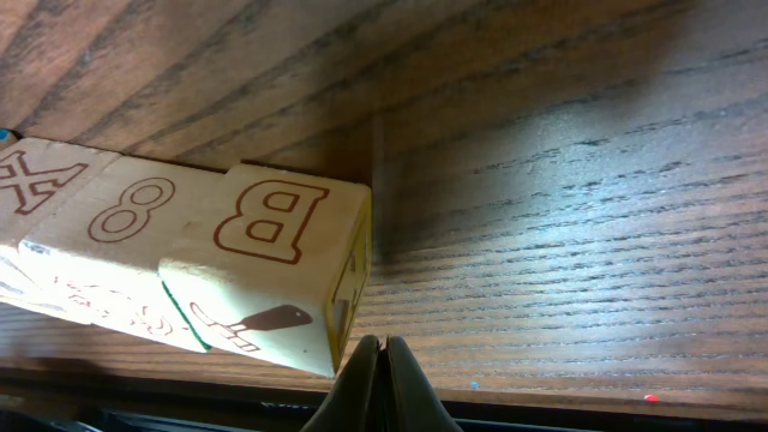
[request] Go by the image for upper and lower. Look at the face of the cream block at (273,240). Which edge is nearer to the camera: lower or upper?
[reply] the lower edge
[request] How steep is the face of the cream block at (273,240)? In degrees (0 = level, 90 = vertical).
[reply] 88 degrees
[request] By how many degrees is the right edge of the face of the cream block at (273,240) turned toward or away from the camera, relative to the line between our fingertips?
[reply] away from the camera by 1 degree
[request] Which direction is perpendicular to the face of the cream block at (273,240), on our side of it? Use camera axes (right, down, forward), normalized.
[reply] (0.02, -0.67, -0.74)
